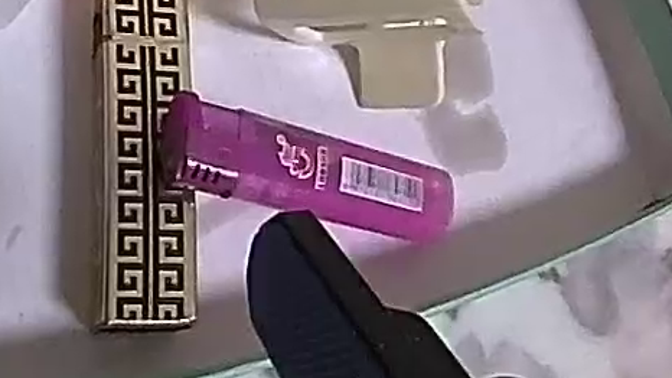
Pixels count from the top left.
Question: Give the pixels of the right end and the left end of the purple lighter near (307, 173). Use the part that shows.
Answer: (452, 213) and (160, 131)

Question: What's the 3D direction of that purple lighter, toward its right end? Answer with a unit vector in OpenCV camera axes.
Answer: (0.79, 0.23, 0.57)

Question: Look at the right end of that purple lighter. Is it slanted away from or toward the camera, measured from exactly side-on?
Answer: away

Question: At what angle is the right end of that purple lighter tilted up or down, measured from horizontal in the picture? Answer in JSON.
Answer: {"direction": "down", "degrees": 16}

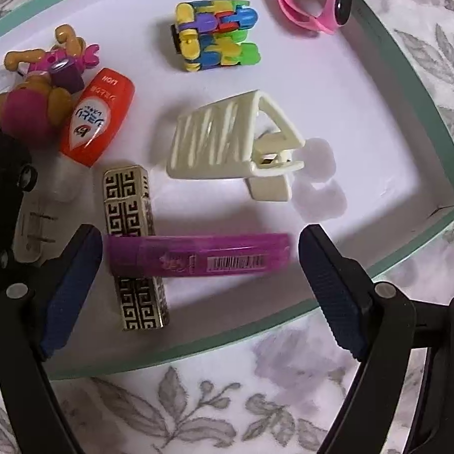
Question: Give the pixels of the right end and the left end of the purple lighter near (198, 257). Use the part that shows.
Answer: (291, 250) and (106, 258)

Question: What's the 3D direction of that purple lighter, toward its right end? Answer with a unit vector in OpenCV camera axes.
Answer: (1.00, -0.07, -0.02)

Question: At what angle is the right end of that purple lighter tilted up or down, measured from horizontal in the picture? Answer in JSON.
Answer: {"direction": "up", "degrees": 2}

